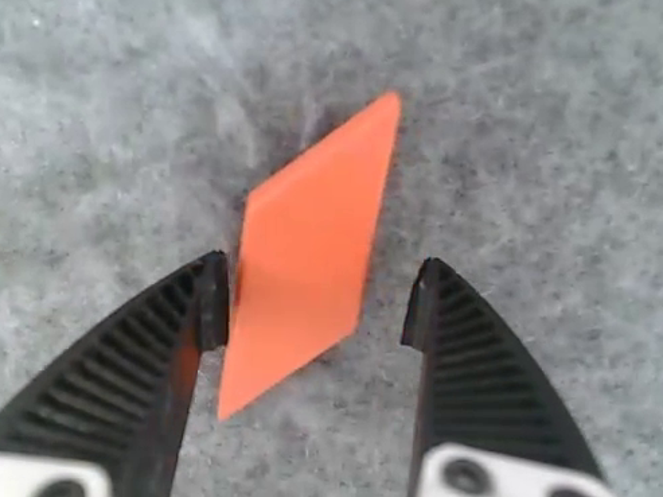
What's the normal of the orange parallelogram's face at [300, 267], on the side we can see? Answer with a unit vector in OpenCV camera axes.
[0.09, 0.44, -0.90]
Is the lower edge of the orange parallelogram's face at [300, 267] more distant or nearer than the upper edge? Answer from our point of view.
More distant.
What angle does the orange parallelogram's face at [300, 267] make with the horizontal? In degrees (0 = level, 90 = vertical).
7°.
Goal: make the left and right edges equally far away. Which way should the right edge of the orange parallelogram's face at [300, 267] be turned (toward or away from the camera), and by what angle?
Turn it toward the camera by 3°.
